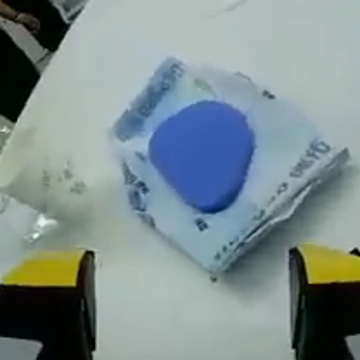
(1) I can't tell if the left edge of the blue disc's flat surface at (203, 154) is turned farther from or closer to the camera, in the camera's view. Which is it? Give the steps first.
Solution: Normal (right, down, forward): (-0.59, -0.46, -0.66)
Result: farther from the camera
